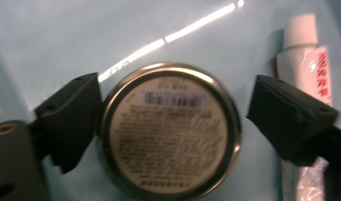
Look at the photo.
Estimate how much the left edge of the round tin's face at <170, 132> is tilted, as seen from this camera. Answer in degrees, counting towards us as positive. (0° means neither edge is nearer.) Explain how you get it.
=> Normal (right, down, forward): [0.07, 0.01, -1.00]
Result: 4
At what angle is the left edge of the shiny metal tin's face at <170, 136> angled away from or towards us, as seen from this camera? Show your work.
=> Normal (right, down, forward): [0.07, 0.01, -1.00]
Result: 4 degrees towards
